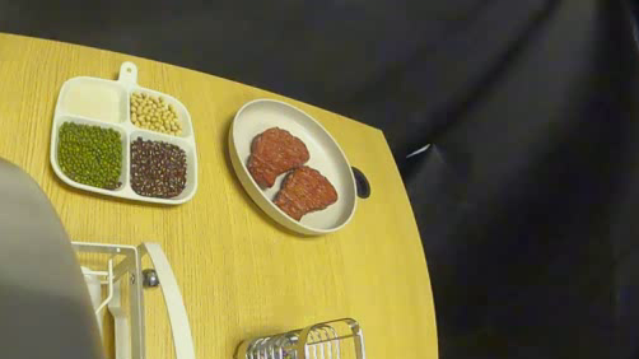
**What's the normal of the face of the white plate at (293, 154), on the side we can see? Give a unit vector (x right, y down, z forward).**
[0.66, -0.47, -0.58]

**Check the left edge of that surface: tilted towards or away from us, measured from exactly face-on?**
towards us

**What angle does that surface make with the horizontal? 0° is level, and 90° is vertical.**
1°

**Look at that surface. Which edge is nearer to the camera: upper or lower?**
the lower edge

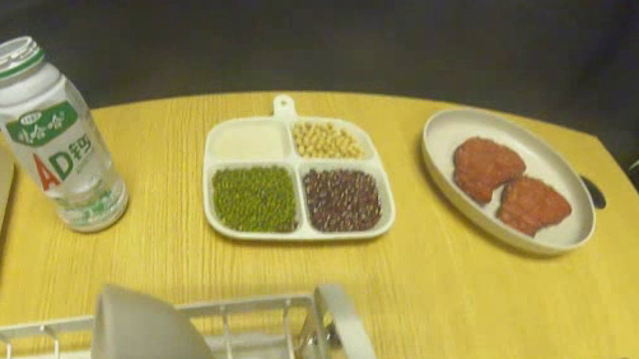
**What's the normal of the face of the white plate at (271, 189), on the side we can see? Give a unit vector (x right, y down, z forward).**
[0.14, -0.66, -0.73]

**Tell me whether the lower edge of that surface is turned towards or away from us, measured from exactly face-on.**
towards us

